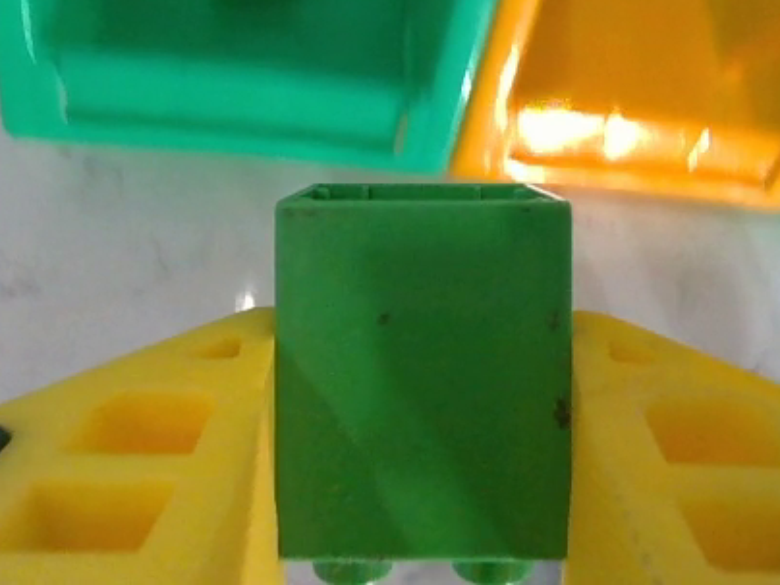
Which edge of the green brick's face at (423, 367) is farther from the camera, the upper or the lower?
the lower edge

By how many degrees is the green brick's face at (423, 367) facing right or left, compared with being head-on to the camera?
3° right

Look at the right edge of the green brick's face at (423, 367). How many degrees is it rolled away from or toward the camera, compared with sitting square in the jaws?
3° away from the camera

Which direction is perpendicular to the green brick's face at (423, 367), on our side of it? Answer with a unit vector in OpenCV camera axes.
(0.01, 0.16, -0.99)

